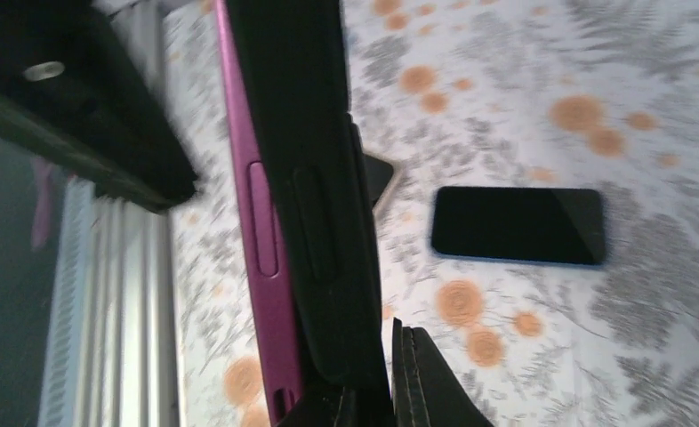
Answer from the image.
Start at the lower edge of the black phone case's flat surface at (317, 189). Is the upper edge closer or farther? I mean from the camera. Closer
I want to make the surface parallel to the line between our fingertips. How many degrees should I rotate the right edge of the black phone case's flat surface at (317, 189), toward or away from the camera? Turn it 9 degrees toward the camera
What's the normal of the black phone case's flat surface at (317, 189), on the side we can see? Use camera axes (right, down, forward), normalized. (0.07, 0.37, -0.93)
